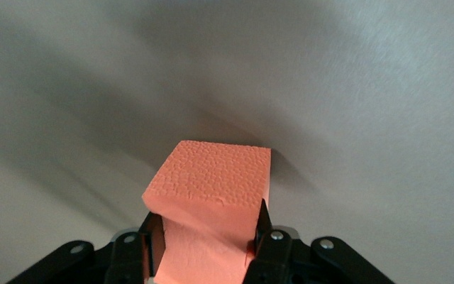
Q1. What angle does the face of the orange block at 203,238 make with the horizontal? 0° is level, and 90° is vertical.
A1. 3 deg

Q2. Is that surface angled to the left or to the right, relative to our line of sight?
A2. left

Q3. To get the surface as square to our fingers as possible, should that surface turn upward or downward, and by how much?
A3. turn it up by 10 deg

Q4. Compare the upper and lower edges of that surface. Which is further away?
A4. lower

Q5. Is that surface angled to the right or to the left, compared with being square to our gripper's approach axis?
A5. left

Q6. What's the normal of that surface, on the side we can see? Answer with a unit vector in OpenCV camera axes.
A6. (-0.19, 0.38, -0.91)

